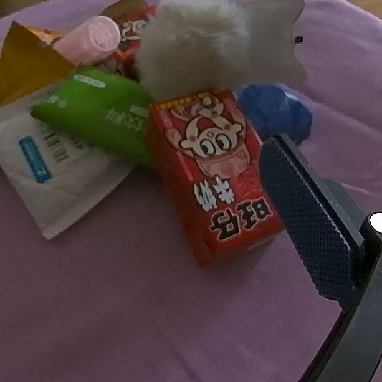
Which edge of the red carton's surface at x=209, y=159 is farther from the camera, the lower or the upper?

the upper edge

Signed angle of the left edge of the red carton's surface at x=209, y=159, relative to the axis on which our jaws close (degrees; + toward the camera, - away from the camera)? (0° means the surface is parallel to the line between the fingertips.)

-6

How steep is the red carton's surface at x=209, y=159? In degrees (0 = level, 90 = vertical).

20 degrees

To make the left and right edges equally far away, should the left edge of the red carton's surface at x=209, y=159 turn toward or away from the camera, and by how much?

turn it away from the camera by 9 degrees

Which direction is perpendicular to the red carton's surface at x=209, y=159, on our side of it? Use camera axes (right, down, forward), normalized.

x=0.11, y=-0.31, z=-0.94

